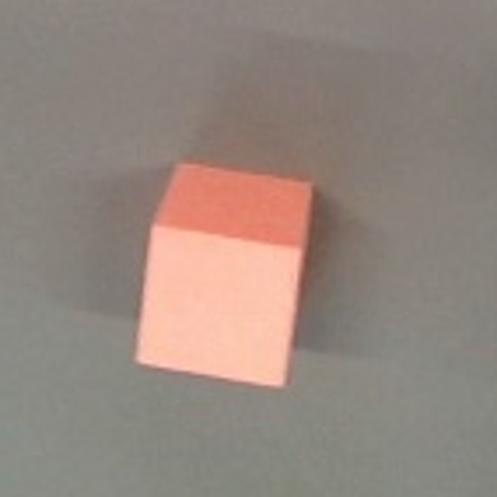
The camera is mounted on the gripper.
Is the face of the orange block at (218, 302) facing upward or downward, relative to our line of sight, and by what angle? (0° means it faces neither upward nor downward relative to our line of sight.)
28 deg down
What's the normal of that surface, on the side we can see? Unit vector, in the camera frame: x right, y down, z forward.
(-0.09, 0.43, -0.90)
